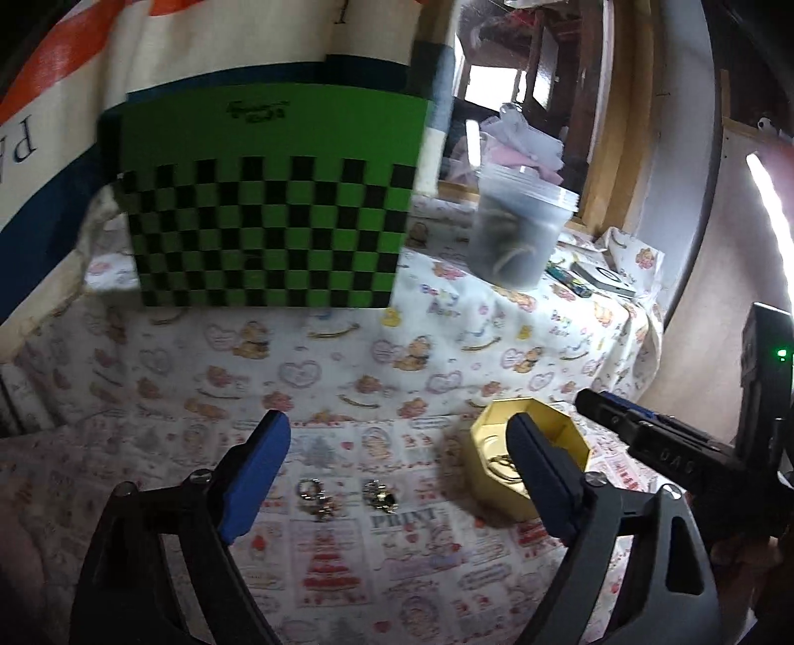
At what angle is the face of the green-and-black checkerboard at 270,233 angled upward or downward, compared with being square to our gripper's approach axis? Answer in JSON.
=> {"direction": "down", "degrees": 24}
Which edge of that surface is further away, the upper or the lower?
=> the lower edge
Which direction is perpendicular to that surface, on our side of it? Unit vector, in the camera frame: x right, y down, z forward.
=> (0.21, 0.60, -0.77)
